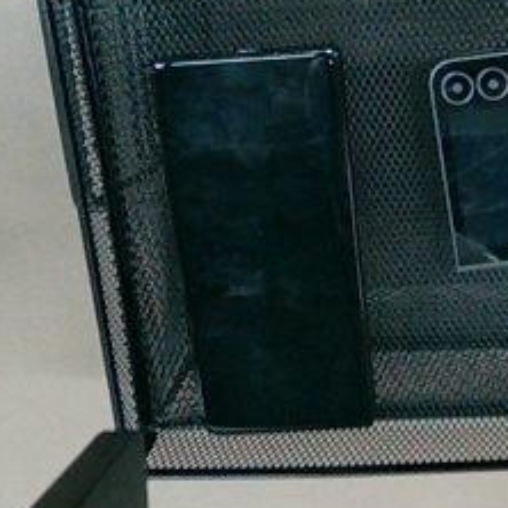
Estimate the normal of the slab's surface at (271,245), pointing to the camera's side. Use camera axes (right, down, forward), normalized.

(-0.22, 0.37, -0.90)

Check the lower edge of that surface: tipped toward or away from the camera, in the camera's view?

away

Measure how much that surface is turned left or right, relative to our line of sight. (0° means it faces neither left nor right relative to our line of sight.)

13° left

